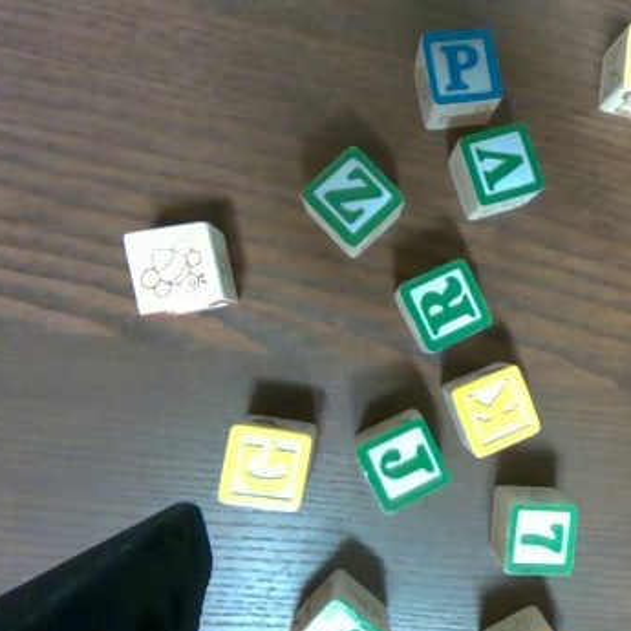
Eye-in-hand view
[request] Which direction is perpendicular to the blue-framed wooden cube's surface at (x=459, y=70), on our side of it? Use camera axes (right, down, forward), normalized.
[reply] x=-0.07, y=-0.03, z=-1.00
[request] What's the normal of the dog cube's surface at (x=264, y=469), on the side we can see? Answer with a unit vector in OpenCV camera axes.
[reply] x=-0.04, y=-0.04, z=-1.00
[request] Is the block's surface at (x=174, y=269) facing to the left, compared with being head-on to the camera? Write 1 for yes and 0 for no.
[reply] 1
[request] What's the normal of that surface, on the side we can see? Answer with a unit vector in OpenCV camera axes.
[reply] x=-0.10, y=-0.03, z=-0.99
